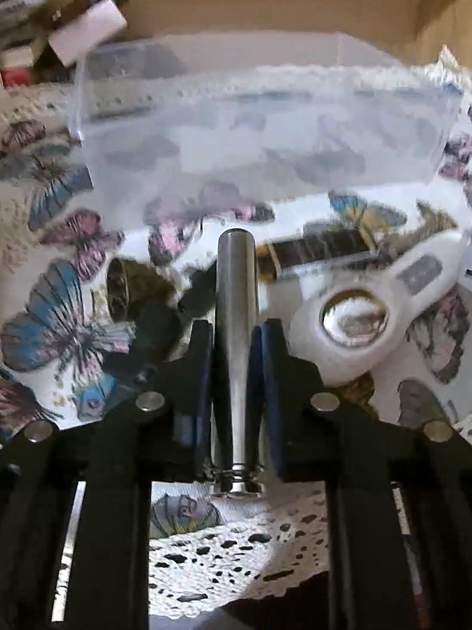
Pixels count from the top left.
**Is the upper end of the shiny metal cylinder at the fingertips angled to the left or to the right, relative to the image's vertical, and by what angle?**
Left by 1 degree

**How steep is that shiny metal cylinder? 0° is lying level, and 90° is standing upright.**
1 degree

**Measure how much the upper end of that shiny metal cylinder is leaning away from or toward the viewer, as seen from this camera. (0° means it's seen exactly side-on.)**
Away by 28 degrees

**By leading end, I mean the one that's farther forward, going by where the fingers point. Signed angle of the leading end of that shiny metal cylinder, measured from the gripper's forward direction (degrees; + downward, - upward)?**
-31

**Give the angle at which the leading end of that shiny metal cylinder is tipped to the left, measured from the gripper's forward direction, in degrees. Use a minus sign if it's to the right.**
1

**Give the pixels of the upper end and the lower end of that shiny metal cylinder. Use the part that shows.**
234,228 and 237,497

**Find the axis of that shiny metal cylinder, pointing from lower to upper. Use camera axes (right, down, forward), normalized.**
(-0.01, -0.85, 0.53)

